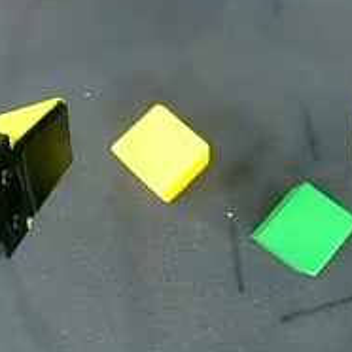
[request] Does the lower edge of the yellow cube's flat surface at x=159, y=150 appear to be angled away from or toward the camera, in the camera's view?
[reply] toward
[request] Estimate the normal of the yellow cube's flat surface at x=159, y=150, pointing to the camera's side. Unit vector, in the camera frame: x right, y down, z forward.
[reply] (-0.09, -0.16, -0.98)
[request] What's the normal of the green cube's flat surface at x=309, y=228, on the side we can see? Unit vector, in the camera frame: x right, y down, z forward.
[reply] (-0.10, -0.16, -0.98)
